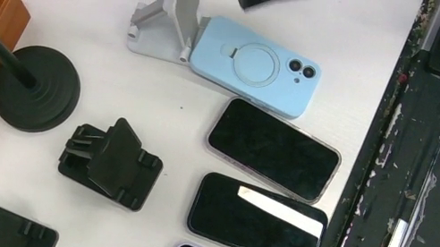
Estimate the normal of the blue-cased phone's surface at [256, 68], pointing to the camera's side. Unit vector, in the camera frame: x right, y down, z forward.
[0.16, -0.32, -0.94]
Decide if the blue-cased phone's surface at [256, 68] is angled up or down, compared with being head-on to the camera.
Up
